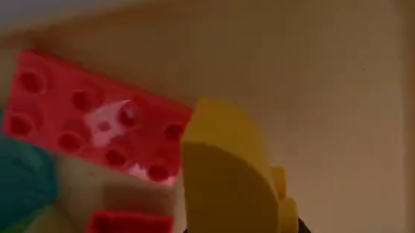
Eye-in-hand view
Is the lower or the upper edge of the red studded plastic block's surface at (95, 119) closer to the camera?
upper
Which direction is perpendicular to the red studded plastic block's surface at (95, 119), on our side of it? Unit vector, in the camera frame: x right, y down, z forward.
[0.05, 0.23, -0.97]
